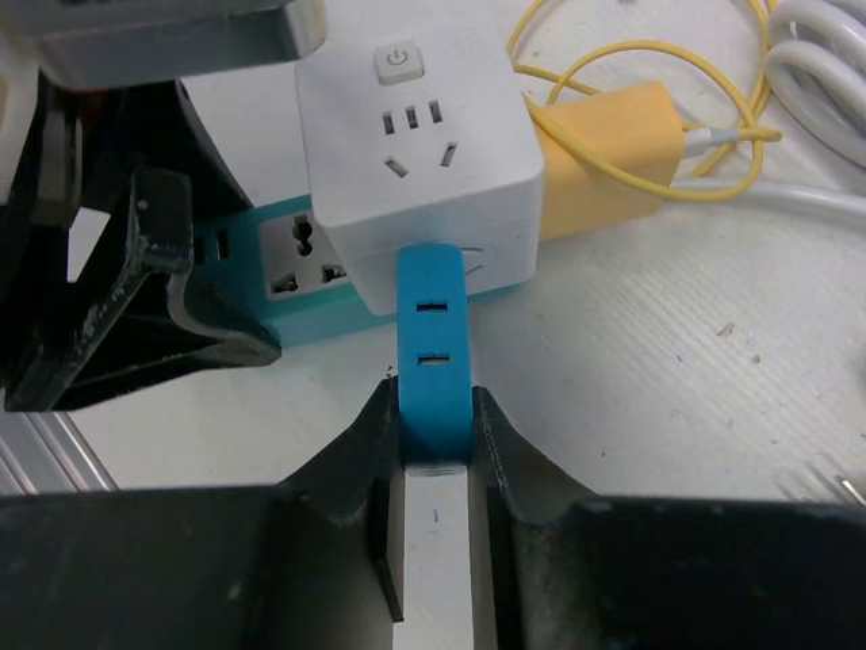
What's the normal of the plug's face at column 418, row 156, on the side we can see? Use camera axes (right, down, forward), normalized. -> [-0.14, -0.27, -0.95]
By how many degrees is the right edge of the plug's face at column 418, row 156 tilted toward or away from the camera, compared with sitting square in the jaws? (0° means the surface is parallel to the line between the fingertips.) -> 7° toward.
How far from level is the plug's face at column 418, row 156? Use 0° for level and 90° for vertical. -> 16°.
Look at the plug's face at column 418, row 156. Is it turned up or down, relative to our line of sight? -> Up.
